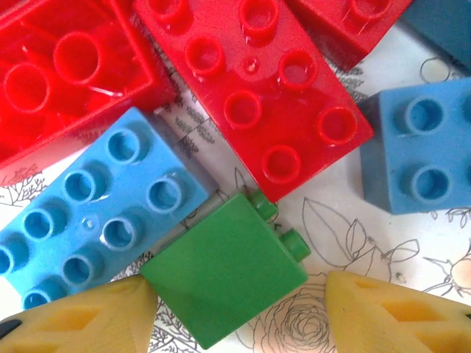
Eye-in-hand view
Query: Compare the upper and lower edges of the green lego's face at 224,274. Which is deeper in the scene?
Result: The lower edge.
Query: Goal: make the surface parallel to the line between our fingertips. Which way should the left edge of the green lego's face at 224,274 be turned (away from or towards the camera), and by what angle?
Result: Turn it 4° towards the camera.
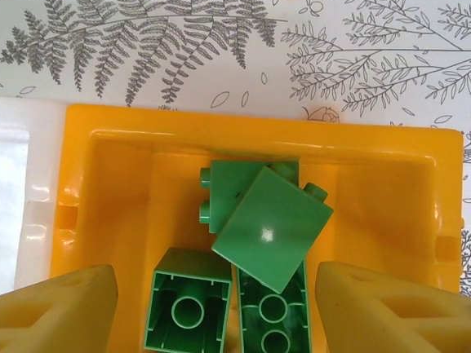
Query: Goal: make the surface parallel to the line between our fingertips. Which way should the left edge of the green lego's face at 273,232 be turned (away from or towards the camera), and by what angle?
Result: Turn it 4° towards the camera.
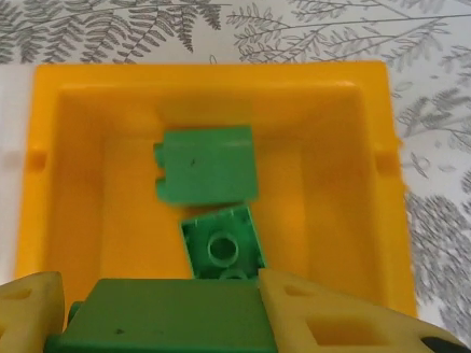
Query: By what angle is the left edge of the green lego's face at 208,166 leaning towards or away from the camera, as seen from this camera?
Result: 2° towards the camera.
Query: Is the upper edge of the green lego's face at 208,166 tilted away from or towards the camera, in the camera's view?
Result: Away from the camera.
